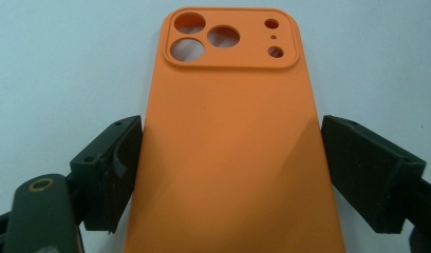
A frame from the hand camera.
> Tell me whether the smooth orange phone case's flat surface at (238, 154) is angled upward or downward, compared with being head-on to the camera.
up
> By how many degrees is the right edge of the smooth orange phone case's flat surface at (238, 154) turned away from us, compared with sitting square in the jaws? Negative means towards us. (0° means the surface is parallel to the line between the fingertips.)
0
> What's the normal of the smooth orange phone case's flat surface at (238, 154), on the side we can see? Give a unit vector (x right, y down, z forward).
x=0.03, y=-0.41, z=-0.91
